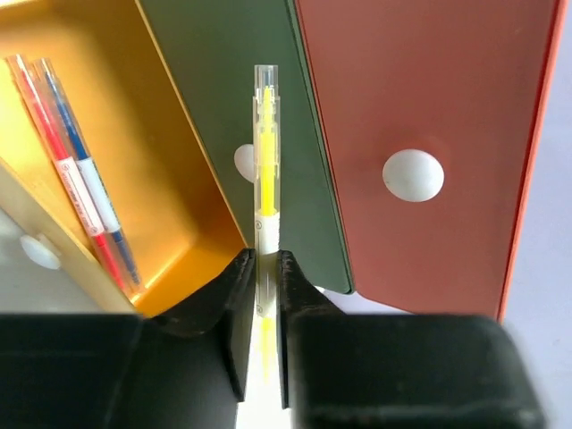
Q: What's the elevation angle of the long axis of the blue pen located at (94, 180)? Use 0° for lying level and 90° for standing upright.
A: 3°
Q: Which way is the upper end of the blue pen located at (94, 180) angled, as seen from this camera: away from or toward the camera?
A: Toward the camera
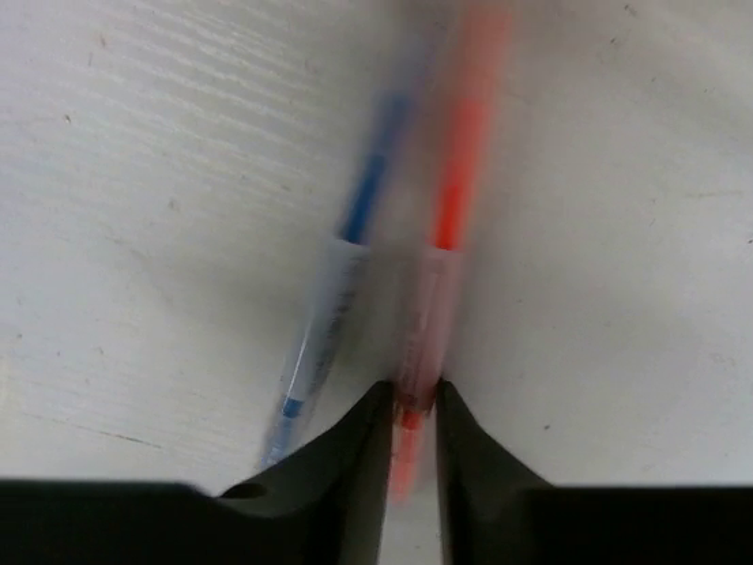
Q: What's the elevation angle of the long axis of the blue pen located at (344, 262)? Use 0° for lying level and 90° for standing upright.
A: 0°
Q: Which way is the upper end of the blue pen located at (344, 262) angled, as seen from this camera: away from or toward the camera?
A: Toward the camera
